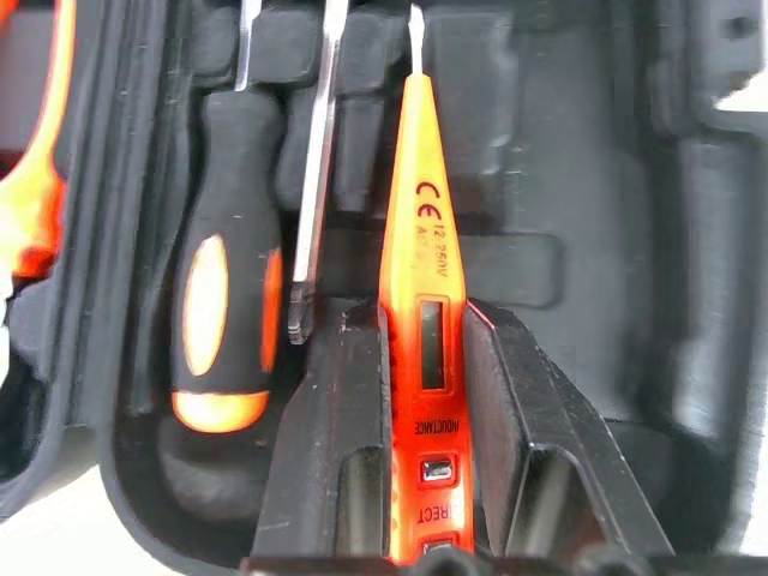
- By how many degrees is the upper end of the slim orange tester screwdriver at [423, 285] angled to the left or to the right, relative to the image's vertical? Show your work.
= Ends: upper [412, 6]; lower [432, 562]
Result: 2° left.
